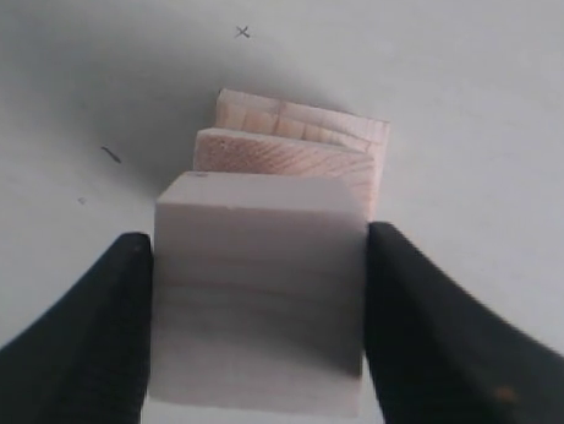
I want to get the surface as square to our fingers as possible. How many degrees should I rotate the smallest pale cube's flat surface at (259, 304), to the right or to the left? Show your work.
Normal (right, down, forward): x=0.02, y=0.18, z=-0.98
Fingers: x=-0.07, y=-0.51, z=0.86
Result: turn it to the right by 3°
